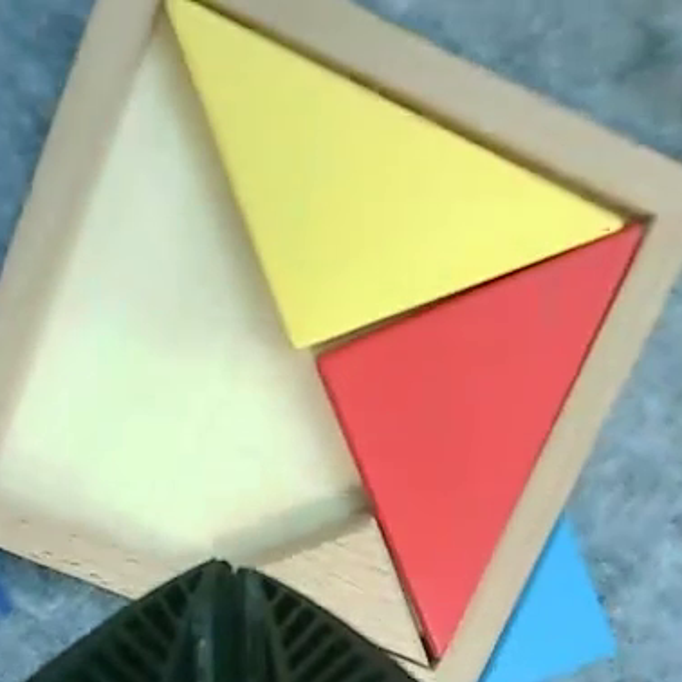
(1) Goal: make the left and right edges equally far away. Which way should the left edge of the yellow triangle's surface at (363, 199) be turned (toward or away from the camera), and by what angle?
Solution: turn it 7° away from the camera
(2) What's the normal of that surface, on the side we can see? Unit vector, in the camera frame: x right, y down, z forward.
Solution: (0.10, 0.07, -0.99)
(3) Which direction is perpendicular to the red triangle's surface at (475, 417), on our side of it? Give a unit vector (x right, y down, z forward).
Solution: (0.12, 0.07, -0.99)
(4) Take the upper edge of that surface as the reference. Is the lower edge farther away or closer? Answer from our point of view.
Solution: farther away
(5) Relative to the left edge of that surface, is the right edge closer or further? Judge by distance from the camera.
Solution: further
